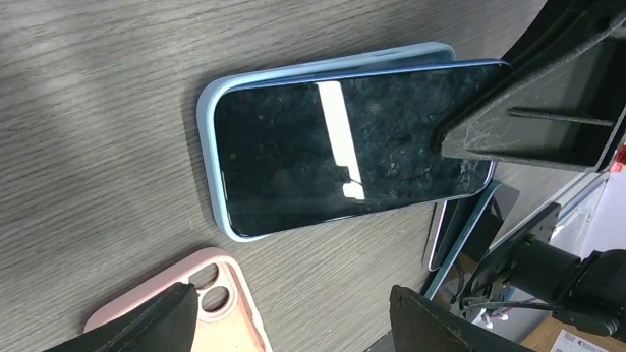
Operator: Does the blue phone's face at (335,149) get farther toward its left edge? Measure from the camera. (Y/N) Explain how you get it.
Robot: Normal (right, down, forward): [0.34, 0.33, -0.88]
Result: N
